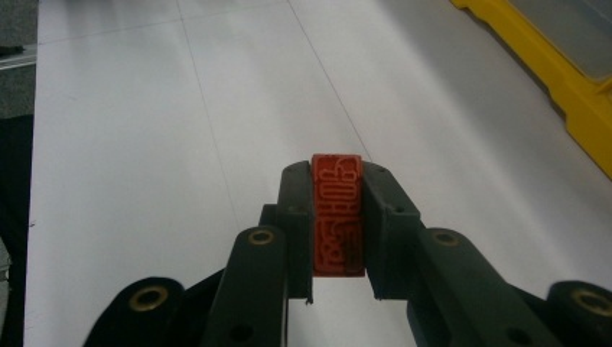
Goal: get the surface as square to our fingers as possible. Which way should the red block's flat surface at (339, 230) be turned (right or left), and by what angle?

Turn it 2° left.

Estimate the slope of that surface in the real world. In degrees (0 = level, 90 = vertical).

17°.

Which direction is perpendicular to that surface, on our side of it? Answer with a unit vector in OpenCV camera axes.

[0.04, -0.18, -0.98]

